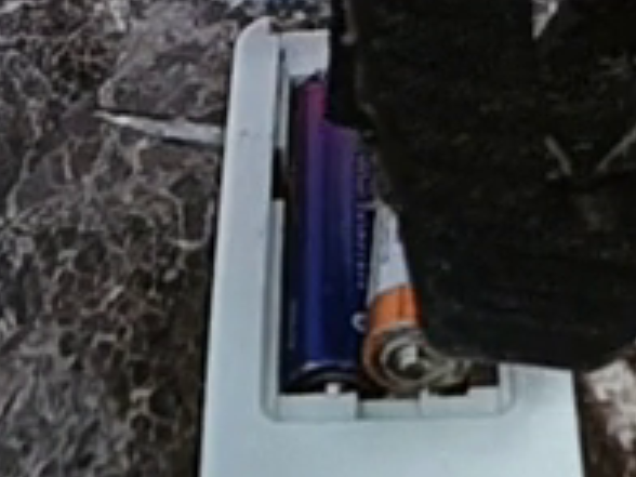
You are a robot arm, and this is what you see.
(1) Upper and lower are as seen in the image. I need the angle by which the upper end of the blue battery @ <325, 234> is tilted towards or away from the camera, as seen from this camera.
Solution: 43° away
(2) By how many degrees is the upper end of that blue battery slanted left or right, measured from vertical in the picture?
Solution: 1° left
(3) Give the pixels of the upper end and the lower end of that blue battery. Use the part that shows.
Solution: <324, 79> and <327, 390>
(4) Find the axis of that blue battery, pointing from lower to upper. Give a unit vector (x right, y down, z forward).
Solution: [-0.01, -0.75, 0.66]
